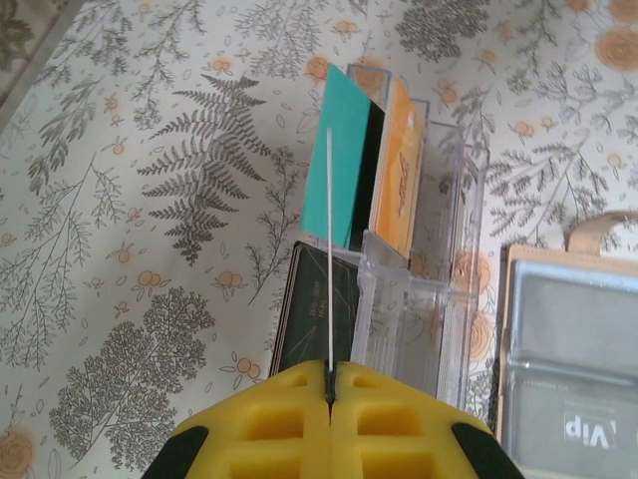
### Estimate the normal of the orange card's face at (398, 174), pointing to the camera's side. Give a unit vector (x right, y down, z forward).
(0.85, 0.03, -0.53)

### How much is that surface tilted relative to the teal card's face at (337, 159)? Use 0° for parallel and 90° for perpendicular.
12°.

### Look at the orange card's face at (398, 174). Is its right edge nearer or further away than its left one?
Further away.

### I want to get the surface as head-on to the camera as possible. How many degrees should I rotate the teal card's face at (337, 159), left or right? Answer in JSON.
{"turn": "left", "degrees": 50}

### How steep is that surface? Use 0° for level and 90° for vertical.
51°.

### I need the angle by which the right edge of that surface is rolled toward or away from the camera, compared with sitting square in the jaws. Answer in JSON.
{"direction": "away", "degrees": 48}

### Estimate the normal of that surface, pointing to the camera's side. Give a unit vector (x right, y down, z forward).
(0.72, -0.03, -0.69)

